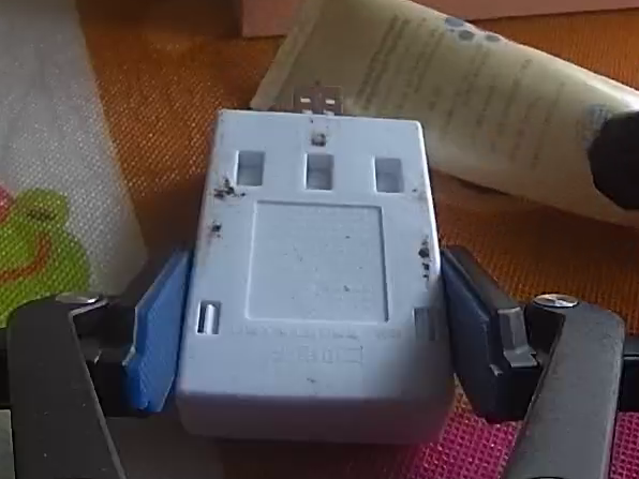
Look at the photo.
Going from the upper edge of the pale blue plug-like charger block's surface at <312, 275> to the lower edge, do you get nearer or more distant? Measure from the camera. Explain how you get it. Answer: Normal (right, down, forward): x=0.00, y=-0.65, z=-0.76
Result: nearer
